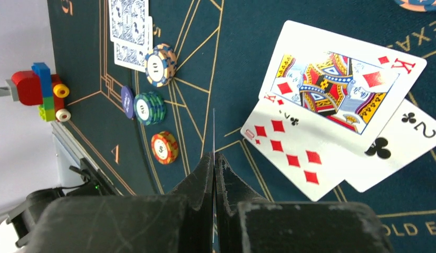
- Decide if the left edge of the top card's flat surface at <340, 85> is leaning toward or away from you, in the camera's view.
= away
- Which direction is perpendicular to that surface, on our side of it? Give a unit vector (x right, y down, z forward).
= [-0.64, 0.24, -0.73]
